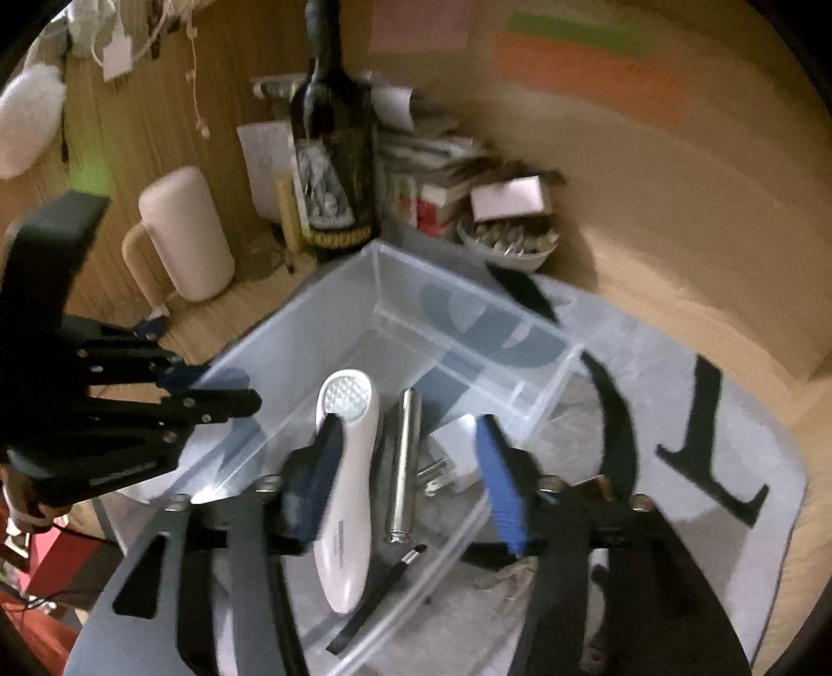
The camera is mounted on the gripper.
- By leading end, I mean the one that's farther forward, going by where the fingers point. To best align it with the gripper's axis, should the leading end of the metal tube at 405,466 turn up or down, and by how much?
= Turn it down by 36 degrees
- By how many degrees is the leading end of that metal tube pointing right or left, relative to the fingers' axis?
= Right by 5 degrees
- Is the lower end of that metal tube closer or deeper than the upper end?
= Closer
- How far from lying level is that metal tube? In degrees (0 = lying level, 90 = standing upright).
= 1 degree
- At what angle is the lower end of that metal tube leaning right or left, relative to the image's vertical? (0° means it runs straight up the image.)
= Left by 5 degrees
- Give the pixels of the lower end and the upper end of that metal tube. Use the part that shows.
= 398,543 and 411,388
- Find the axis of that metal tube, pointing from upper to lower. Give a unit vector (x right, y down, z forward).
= x=-0.06, y=0.76, z=-0.64
